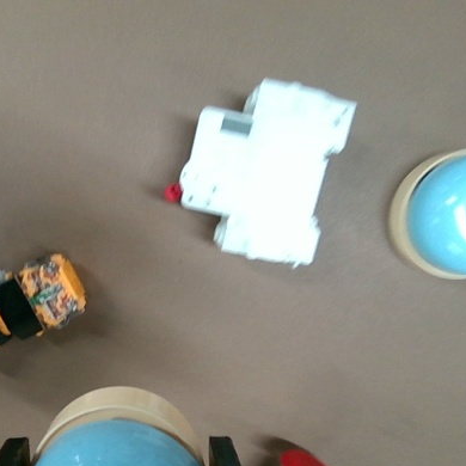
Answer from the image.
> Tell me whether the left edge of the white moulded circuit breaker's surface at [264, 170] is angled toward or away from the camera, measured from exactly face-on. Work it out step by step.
Normal (right, down, forward): [0.12, 0.07, -0.99]
Result: toward
